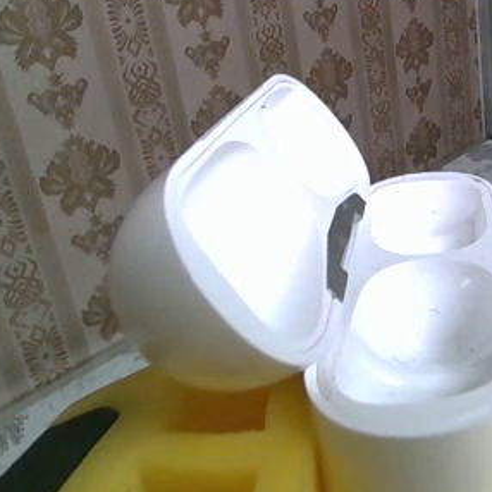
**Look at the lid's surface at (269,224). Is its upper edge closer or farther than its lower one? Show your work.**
Normal (right, down, forward): x=0.69, y=-0.54, z=-0.48
Result: Farther.

